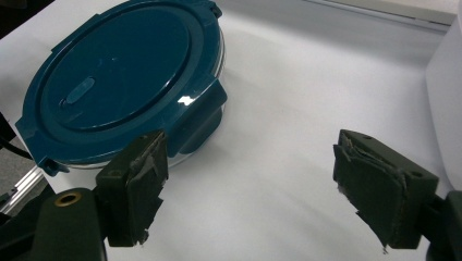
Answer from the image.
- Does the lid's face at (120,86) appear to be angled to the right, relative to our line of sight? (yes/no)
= No.
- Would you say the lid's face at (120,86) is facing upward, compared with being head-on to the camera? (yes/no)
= Yes.
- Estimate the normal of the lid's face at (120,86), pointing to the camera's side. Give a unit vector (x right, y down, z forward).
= [-0.24, -0.46, -0.86]
